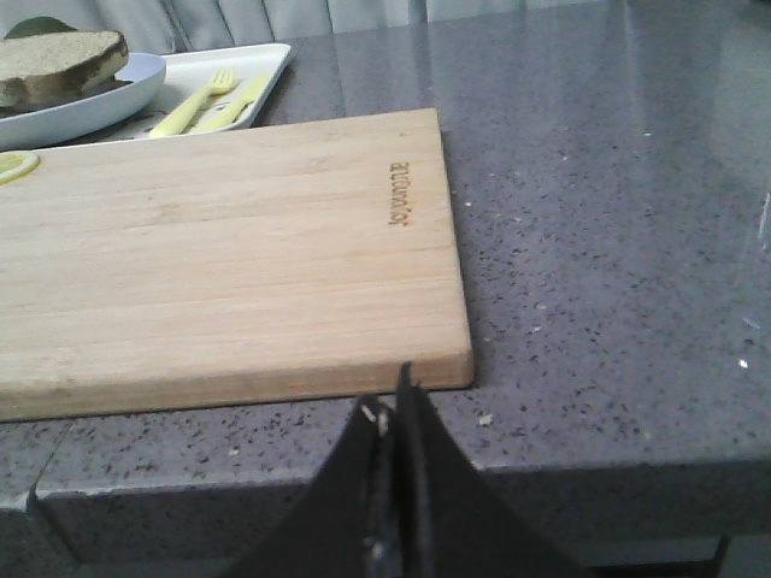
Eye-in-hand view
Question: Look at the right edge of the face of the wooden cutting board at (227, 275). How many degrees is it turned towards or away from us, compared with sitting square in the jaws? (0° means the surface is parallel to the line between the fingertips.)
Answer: 5 degrees towards us

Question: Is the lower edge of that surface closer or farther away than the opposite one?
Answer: Closer

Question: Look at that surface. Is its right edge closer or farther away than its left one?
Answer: Closer

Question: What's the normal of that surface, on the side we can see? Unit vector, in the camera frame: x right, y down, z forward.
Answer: (-0.12, -0.81, -0.57)

